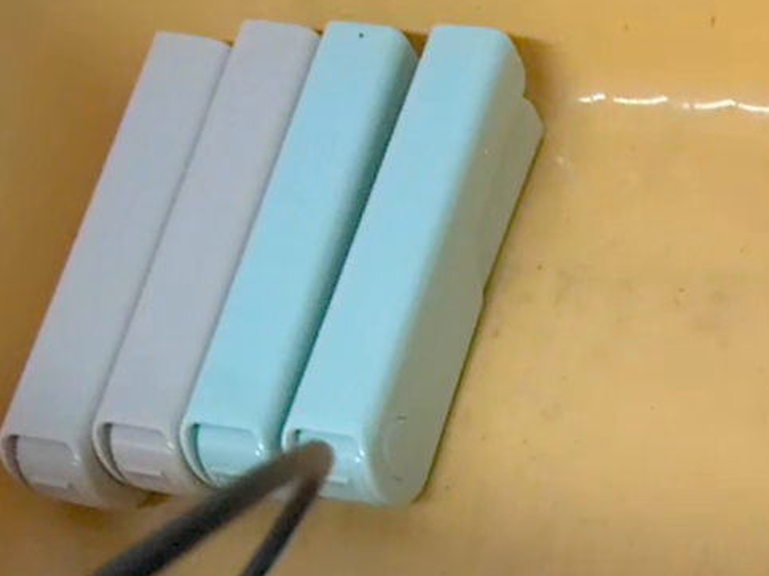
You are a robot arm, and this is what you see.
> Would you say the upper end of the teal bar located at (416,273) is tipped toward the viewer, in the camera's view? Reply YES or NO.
NO
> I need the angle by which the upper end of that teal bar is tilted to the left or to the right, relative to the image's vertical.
To the right by 18 deg.
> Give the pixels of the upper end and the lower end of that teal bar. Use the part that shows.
(496,29) and (342,499)
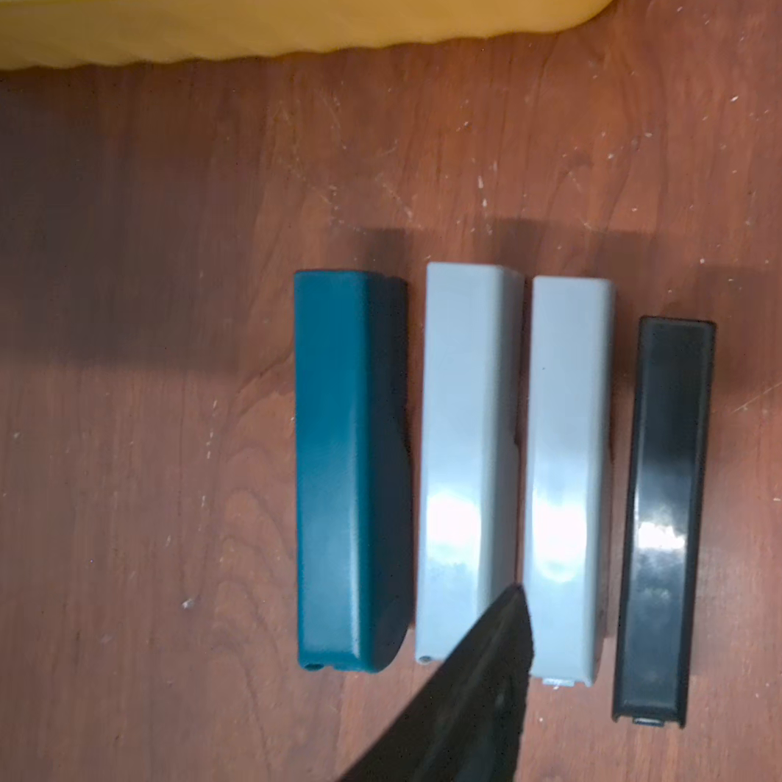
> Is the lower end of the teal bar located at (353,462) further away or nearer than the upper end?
Further away.
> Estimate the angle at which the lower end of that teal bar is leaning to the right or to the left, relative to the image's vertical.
To the right by 1 deg.
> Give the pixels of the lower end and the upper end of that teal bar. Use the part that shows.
(358,677) and (348,270)
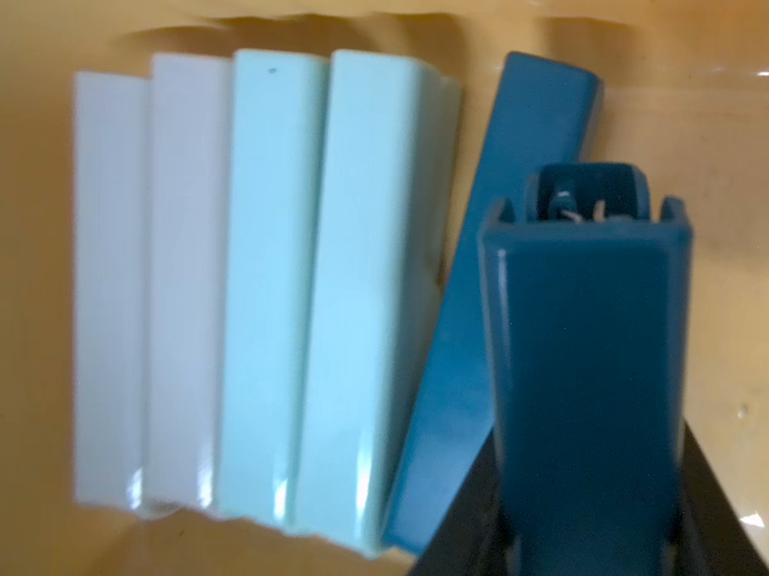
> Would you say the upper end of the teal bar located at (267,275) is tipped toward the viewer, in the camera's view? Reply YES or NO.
YES
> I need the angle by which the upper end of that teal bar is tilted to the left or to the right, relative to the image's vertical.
To the right by 3 deg.
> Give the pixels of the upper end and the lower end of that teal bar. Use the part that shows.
(280,49) and (252,537)
